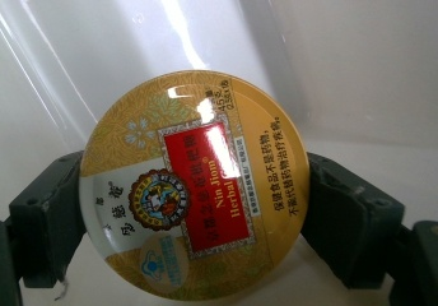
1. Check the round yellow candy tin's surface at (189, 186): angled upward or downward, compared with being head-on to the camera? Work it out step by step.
Normal (right, down, forward): [0.23, 0.14, -0.96]
Result: down
